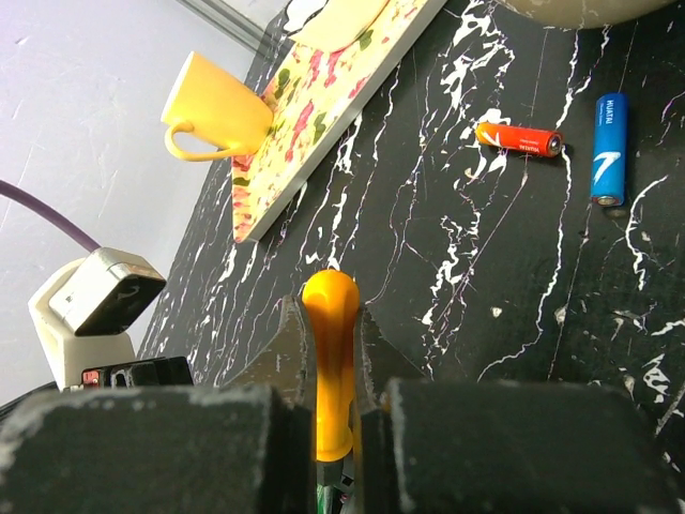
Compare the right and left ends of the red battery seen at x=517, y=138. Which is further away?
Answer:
the left end
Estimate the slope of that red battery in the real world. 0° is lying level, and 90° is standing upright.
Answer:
1 degree
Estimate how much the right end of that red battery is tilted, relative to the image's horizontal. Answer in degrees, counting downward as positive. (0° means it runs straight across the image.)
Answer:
10
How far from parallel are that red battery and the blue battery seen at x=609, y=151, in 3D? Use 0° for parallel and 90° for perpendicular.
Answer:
63 degrees
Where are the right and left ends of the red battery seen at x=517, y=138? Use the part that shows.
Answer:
x=562, y=146 and x=475, y=131
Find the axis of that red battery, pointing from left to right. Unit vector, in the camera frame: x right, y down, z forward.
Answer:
(0.45, 0.36, -0.82)
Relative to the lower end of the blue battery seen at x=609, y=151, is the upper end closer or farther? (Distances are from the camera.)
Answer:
farther
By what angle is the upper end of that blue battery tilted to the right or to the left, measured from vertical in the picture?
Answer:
4 degrees to the right
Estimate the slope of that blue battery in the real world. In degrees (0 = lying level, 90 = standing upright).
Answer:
0 degrees
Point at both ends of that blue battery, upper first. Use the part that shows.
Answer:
x=613, y=93 and x=605, y=206
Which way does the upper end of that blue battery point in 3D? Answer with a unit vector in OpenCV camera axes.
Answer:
(0.23, -0.94, 0.26)
